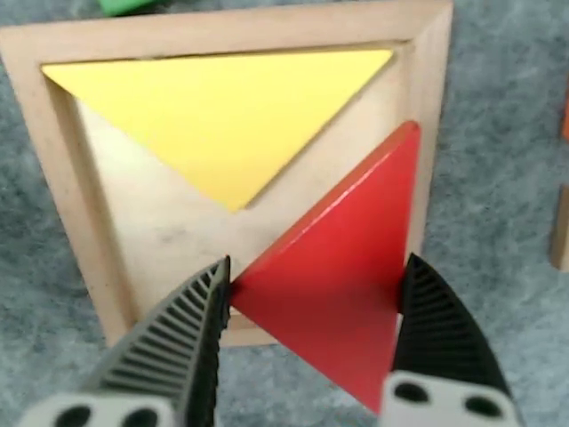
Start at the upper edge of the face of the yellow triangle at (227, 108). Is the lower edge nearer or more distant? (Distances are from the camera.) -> More distant.
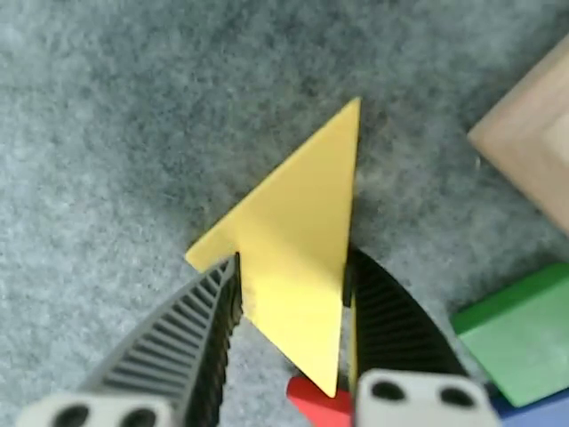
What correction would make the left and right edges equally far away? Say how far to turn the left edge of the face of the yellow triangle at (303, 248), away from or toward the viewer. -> Turn it toward the viewer by 8 deg.
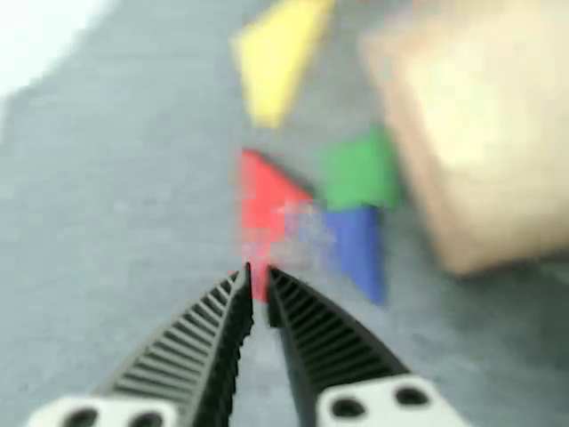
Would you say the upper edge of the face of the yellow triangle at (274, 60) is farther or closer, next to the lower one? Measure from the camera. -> Farther.
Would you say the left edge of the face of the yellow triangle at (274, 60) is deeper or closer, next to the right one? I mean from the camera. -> Deeper.
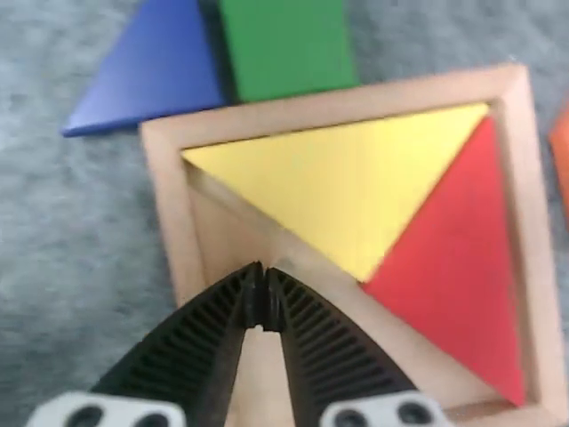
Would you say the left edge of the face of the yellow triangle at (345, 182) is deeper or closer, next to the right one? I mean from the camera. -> Closer.
